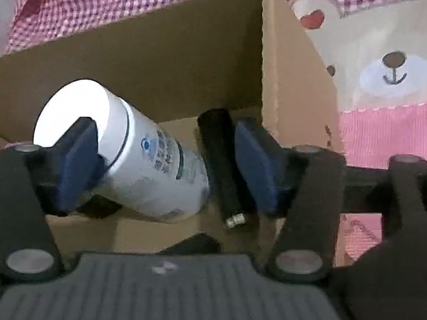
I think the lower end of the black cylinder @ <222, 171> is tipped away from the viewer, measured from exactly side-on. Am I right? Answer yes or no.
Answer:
No.
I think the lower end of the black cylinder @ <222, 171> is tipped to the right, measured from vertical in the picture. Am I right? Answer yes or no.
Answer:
Yes.
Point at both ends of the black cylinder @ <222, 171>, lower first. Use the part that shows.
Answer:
<238, 231> and <206, 110>
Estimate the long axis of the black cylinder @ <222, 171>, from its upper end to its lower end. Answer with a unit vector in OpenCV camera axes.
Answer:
x=0.23, y=0.88, z=-0.42
